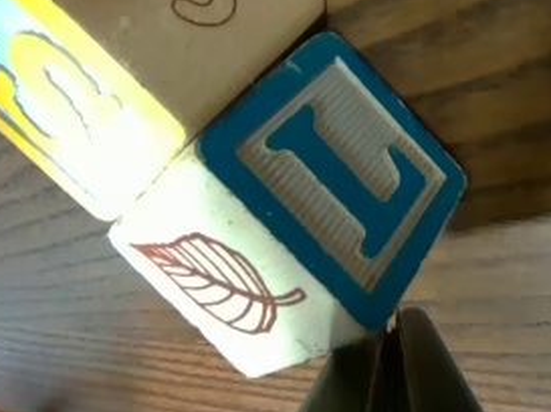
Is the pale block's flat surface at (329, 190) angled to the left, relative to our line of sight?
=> No
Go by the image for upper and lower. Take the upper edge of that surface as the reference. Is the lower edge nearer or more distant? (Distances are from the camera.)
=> Nearer
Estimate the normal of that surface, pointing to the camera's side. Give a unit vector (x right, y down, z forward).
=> x=0.44, y=-0.21, z=-0.87
